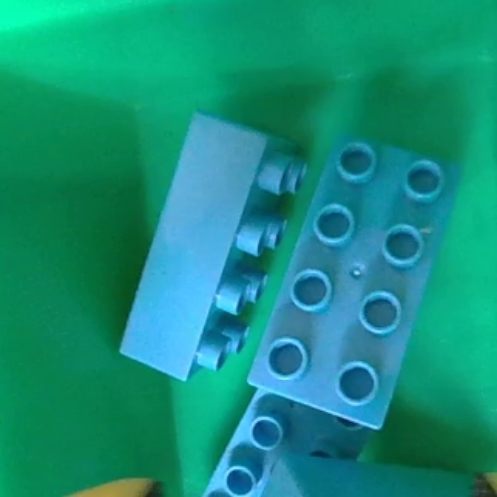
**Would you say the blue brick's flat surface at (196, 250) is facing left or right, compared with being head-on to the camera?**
left

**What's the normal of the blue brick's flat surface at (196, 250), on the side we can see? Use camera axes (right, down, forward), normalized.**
x=-0.26, y=0.10, z=-0.96

